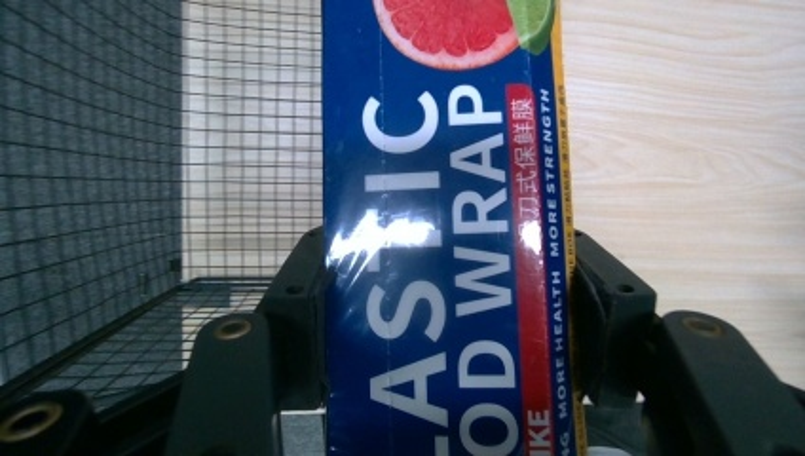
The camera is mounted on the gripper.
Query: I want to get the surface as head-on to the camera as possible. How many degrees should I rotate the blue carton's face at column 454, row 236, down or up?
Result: turn it down by 2 degrees
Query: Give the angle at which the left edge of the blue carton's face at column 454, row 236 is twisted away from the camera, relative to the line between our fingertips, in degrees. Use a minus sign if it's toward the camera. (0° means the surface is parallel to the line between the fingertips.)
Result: 4
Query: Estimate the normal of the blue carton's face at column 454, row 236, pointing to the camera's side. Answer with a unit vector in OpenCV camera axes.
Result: x=-0.06, y=-0.06, z=-1.00
